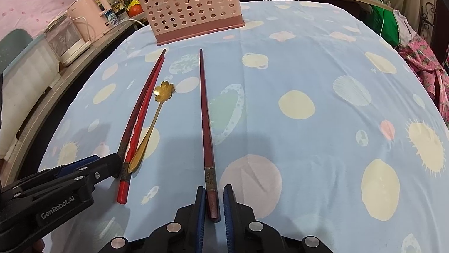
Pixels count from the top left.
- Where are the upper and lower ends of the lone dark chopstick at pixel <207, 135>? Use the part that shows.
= <200, 48> and <215, 222>
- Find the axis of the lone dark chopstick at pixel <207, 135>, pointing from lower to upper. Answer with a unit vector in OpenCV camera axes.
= x=-0.12, y=-0.75, z=0.65
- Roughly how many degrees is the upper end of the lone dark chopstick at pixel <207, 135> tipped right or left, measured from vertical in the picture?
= 5° left
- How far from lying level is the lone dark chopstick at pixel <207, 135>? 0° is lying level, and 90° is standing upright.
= 0°
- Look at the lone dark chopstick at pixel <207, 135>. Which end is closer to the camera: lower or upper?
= Lower
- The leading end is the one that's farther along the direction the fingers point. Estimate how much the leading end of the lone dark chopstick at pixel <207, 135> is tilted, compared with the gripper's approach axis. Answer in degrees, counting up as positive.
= 40
